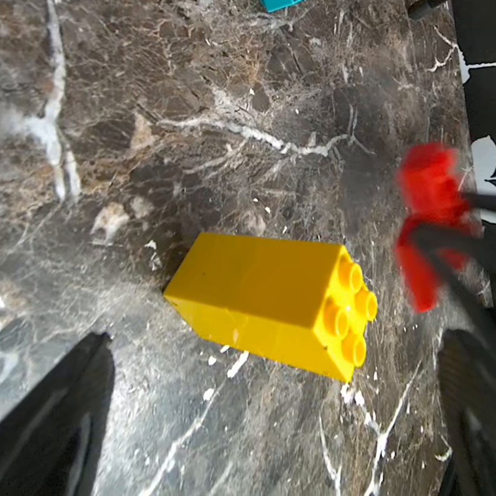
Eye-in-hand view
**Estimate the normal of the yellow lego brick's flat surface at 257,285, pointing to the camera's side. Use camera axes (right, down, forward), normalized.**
x=-0.49, y=-0.56, z=-0.66

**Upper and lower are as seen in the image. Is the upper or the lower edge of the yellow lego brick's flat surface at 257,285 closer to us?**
Lower.

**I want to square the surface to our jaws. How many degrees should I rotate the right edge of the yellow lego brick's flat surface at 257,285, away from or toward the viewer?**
Turn it away from the viewer by 27°.

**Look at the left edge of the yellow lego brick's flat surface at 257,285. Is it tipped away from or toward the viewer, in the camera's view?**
Away.

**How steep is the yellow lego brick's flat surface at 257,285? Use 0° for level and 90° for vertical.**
89°.

